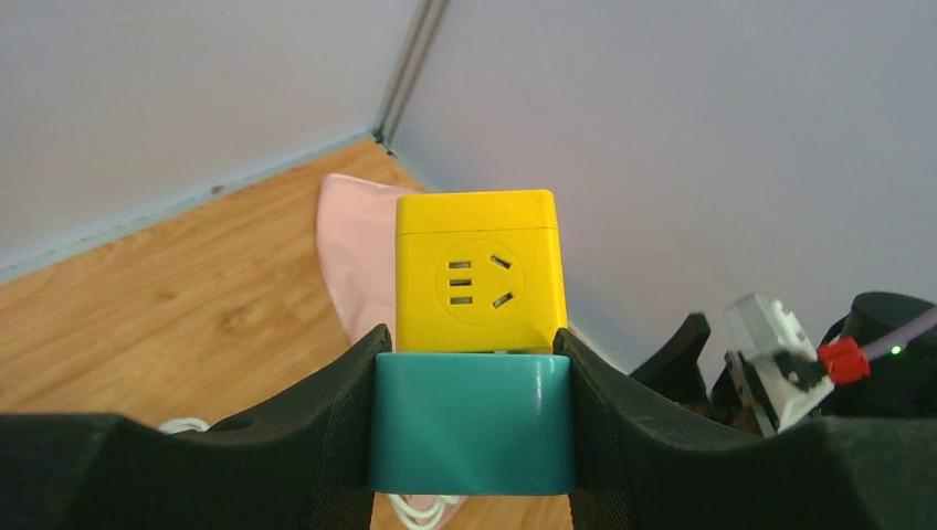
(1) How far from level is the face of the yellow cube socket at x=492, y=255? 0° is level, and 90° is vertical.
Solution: 25°
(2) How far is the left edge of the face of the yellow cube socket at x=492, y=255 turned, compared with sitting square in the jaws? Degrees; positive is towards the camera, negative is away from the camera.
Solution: 0
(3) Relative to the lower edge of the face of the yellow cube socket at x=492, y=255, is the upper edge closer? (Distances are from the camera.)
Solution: no
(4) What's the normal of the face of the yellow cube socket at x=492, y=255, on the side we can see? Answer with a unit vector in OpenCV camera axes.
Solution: [-0.01, -0.60, -0.80]
